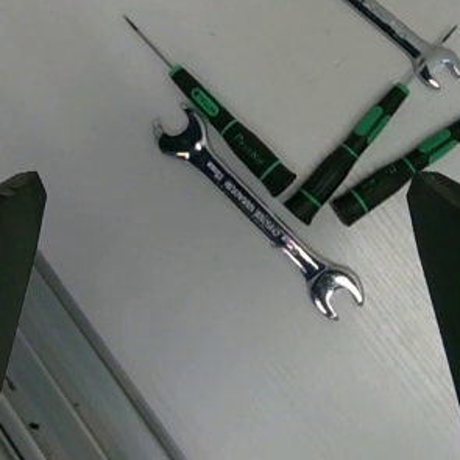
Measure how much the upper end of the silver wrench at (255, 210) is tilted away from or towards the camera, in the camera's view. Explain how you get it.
Ends: upper (161, 115); lower (356, 311)
Axis, lower to upper (right, down, forward): x=-0.71, y=-0.71, z=0.03
Result: 1 deg away from the camera
